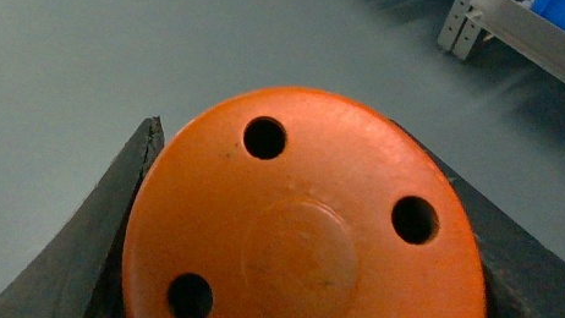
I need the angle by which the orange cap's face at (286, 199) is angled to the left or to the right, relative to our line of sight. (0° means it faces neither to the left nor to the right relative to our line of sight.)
to the right by 5°
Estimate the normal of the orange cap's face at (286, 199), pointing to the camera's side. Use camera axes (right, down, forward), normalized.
[0.08, -0.10, -0.99]
